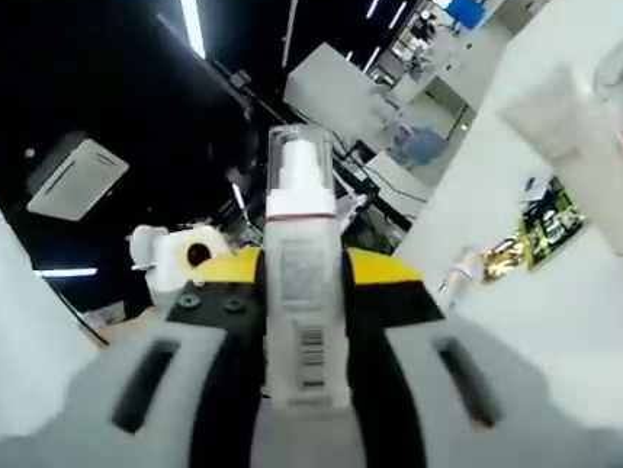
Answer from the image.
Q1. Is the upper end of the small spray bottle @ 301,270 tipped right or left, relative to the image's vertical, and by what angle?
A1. 2 degrees left

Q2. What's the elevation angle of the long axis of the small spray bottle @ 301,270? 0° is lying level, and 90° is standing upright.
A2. 41 degrees

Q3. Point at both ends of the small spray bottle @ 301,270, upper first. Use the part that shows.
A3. 298,125 and 306,410

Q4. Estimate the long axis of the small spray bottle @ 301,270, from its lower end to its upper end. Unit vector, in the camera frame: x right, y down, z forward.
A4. [-0.03, -0.99, 0.15]

